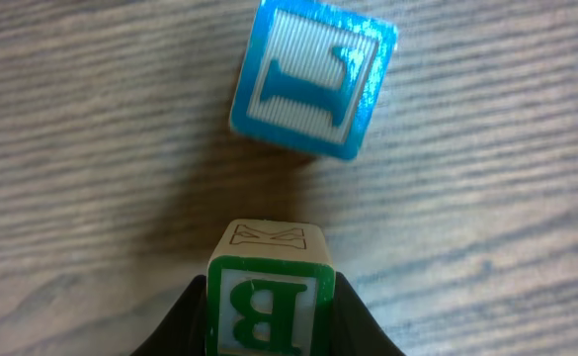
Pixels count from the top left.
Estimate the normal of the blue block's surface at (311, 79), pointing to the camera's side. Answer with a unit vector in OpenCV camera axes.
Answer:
x=0.03, y=0.18, z=-0.98
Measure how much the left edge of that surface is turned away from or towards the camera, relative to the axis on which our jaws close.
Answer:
Away by 3°.
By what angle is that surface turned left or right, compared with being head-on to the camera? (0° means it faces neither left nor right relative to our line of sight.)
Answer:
Right by 6°.
